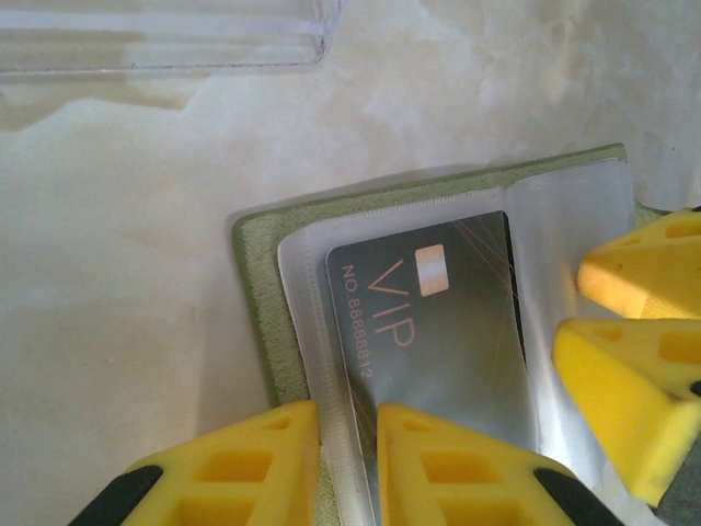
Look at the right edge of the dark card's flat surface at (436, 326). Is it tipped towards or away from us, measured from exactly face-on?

Away

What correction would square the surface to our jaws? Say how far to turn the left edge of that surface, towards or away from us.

Turn it away from us by 29°

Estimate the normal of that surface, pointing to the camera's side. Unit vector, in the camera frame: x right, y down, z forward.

(0.50, 0.00, -0.87)

